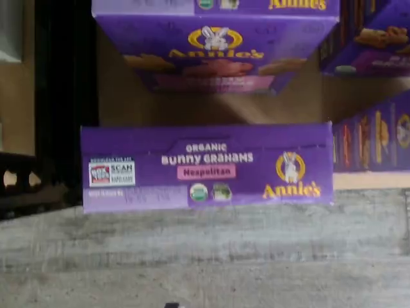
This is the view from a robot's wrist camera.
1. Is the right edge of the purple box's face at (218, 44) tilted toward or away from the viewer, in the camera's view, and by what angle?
2° toward
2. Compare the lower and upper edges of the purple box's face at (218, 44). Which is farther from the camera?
lower
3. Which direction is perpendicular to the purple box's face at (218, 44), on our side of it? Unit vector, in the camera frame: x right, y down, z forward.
x=-0.02, y=1.00, z=-0.08
